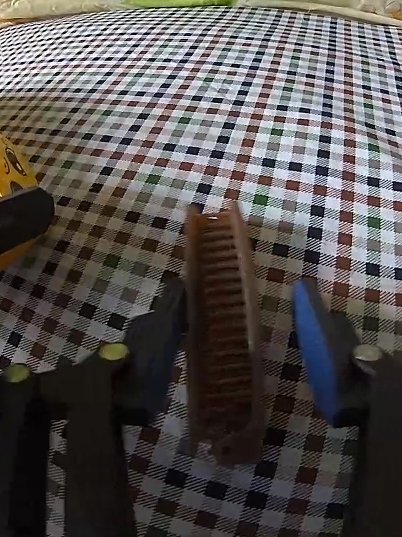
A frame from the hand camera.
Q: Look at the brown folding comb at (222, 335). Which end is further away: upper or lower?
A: Upper
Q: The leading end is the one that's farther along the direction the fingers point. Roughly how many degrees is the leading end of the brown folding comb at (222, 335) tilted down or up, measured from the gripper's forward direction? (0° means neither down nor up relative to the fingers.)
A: Up by 31 deg
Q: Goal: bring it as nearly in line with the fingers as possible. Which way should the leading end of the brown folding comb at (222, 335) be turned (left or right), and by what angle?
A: Turn it right by 2 deg
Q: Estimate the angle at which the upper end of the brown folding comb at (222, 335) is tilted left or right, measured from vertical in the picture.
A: Left by 1 deg
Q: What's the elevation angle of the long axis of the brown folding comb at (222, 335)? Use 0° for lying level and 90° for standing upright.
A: 5 deg
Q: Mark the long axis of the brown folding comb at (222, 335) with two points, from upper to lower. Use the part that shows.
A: (222, 203) and (224, 464)
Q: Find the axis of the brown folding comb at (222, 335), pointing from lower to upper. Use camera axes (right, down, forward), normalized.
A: x=0.04, y=-0.85, z=0.53
